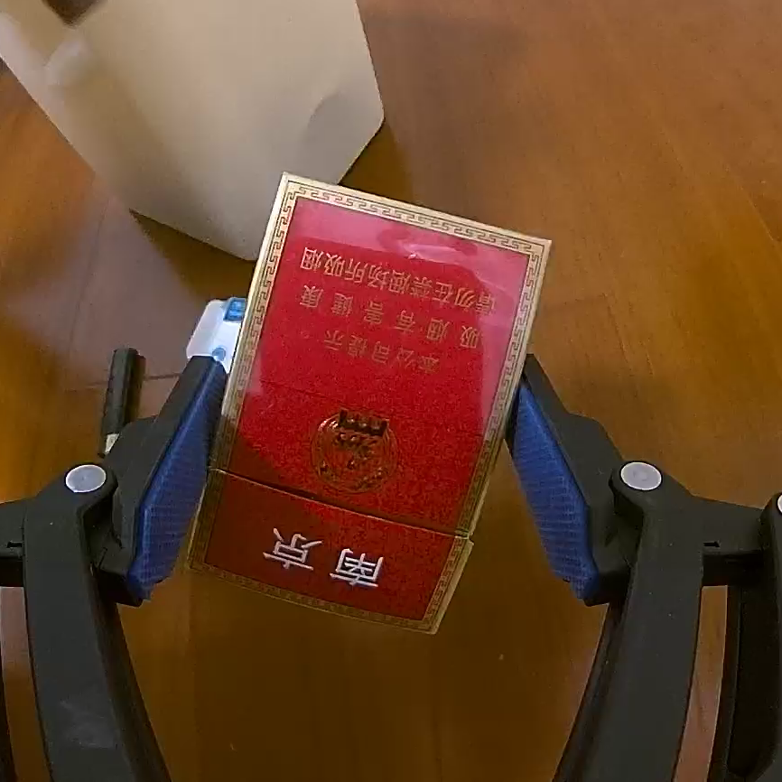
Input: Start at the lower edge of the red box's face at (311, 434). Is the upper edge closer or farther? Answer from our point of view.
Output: Closer.
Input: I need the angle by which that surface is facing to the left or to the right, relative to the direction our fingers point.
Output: To the left by 4°.
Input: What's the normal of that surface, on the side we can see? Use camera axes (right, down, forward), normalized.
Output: (-0.01, 0.08, -1.00)
